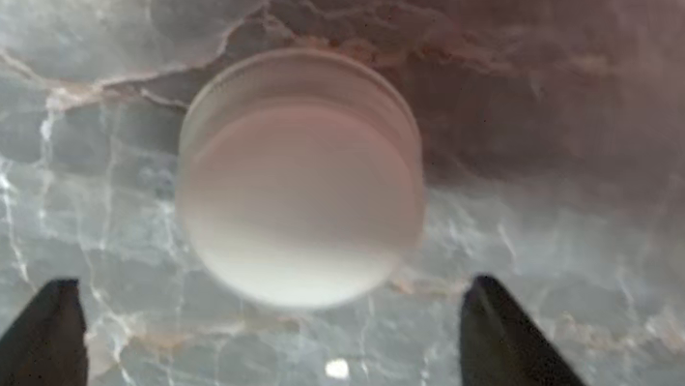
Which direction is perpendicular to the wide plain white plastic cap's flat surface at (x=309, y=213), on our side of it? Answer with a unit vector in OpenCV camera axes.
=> x=0.04, y=0.57, z=-0.82
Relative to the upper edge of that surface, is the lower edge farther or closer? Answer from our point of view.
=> farther
